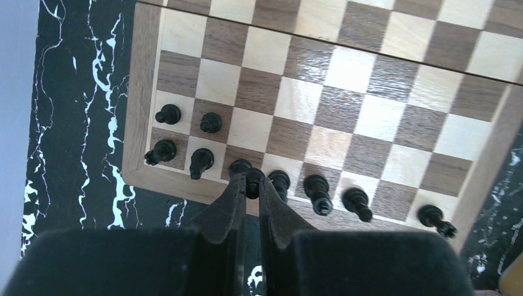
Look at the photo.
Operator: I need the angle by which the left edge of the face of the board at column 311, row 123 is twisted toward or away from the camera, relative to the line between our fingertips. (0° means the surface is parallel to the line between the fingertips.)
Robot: Away by 5 degrees.
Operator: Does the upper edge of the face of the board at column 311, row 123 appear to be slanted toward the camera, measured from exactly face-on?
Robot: Yes.
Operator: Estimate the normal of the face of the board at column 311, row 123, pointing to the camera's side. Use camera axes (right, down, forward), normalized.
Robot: [-0.07, 0.24, -0.97]
